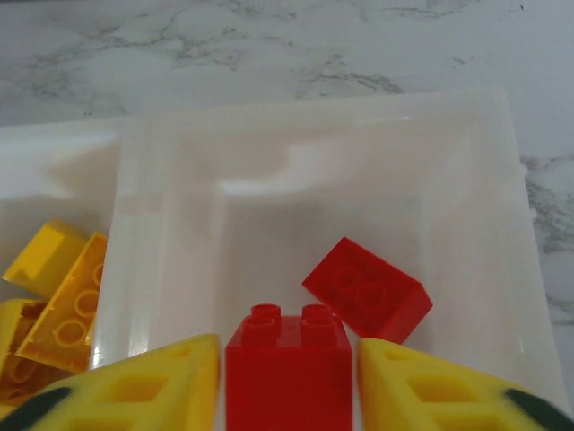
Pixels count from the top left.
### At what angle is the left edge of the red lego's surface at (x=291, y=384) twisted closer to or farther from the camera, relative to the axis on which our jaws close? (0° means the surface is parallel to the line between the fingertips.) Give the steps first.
Normal (right, down, forward): (0.01, -0.01, -1.00)
Line between the fingertips: (1.00, 0.00, -0.01)
Result: 1° closer to the camera

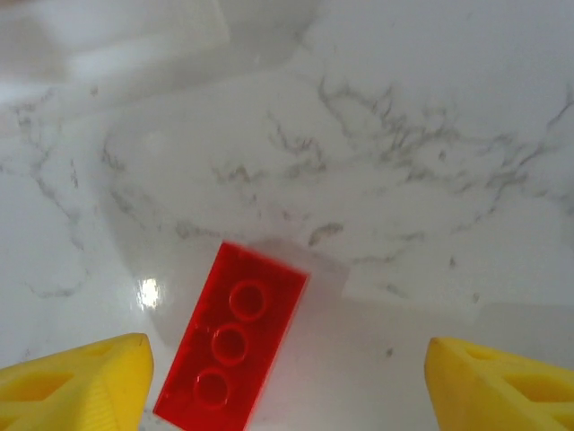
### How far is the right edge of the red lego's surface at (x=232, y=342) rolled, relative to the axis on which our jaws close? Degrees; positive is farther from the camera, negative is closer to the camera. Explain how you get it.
Normal (right, down, forward): (-0.22, -0.17, -0.96)
Line between the fingertips: (1.00, 0.00, -0.01)
Result: -12

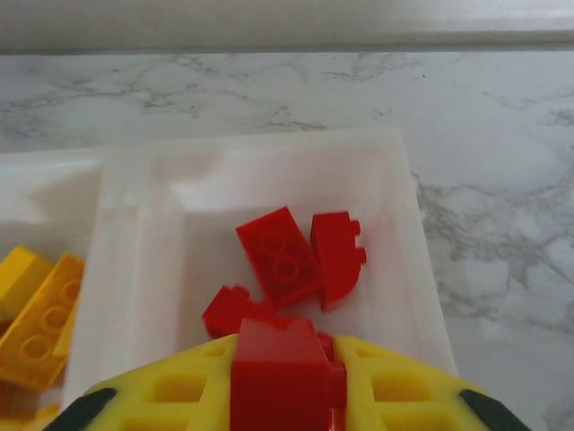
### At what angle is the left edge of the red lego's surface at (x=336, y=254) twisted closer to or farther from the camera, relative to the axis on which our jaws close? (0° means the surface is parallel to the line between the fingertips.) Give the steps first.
Normal (right, down, forward): (-0.02, -0.45, -0.89)
Line between the fingertips: (1.00, 0.00, -0.01)
Result: 1° farther from the camera

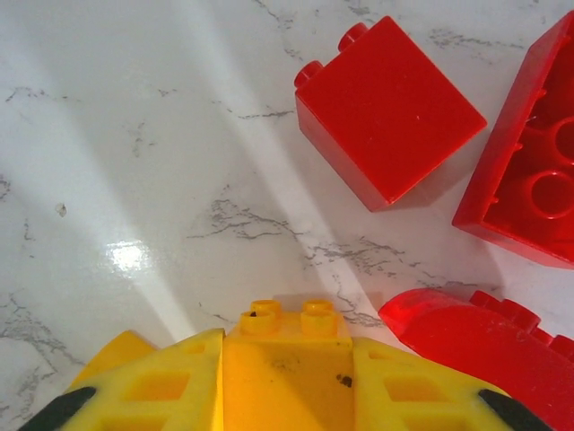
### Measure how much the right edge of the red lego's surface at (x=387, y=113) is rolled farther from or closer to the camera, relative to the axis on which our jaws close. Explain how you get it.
Normal (right, down, forward): (-0.09, -0.07, -0.99)
Line between the fingertips: (1.00, 0.00, -0.01)
Result: 4° closer to the camera

